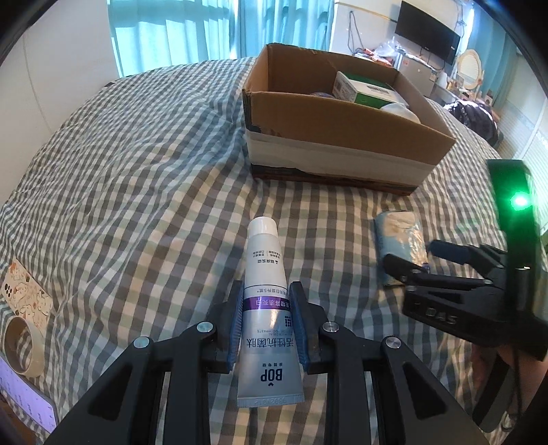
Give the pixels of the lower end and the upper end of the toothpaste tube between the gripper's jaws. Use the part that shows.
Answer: [271, 407] and [263, 216]
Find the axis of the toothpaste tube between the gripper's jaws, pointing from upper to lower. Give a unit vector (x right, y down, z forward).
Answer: x=0.06, y=0.72, z=-0.69
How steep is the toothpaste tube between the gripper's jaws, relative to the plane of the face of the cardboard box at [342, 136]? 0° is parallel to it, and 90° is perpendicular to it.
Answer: 75 deg
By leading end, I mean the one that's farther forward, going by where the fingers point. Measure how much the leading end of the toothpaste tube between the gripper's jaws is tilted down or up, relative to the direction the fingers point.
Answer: 34 deg up
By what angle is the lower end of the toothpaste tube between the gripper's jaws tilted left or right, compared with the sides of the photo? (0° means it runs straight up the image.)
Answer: 2 deg right
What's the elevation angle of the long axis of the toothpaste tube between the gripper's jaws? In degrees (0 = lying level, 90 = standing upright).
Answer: 11 deg
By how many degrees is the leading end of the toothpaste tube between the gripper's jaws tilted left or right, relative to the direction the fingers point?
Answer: 2 deg left
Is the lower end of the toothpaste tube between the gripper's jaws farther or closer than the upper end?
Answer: Closer
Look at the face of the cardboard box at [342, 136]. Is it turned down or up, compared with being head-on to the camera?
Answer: Down
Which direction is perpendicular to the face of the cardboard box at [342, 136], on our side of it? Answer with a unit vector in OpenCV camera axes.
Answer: x=-0.04, y=0.87, z=-0.50
